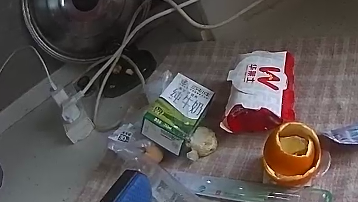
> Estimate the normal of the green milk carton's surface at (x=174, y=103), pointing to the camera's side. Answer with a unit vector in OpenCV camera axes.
(0.27, -0.63, -0.72)
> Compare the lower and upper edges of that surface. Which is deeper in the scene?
Upper.
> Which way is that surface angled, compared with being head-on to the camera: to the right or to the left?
Right.
